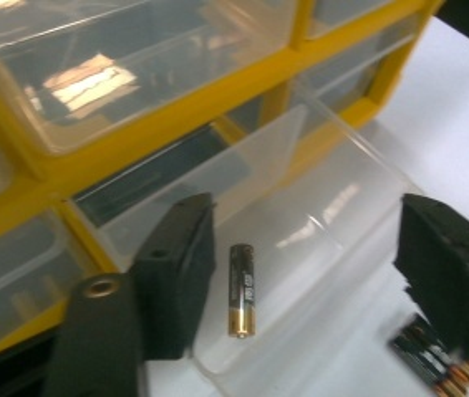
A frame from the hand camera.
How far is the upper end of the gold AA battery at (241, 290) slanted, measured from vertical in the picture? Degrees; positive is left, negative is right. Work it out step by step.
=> Ends: upper (241, 245); lower (241, 338)
Result: 0
